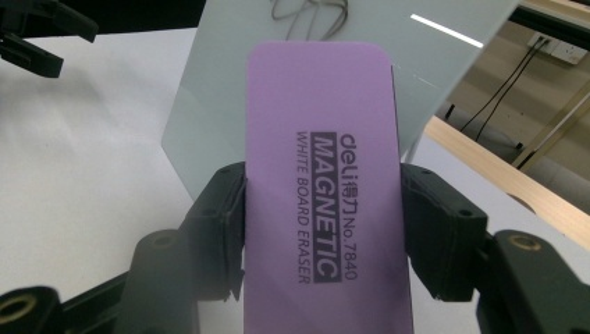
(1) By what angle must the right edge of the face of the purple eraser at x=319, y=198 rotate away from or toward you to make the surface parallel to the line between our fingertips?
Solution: turn it away from me by 1°
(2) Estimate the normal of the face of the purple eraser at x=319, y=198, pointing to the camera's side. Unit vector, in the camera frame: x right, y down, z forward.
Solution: (-0.01, -0.13, -0.99)
